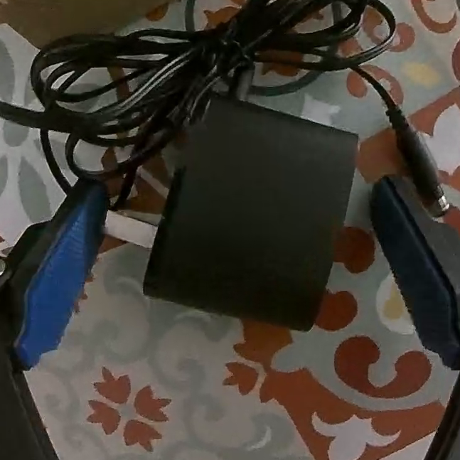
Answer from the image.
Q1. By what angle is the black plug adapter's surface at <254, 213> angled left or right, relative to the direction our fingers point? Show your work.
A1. Normal (right, down, forward): [0.08, 0.06, -1.00]
Fingers: [0.01, -0.59, 0.80]
Result: 6 degrees right.

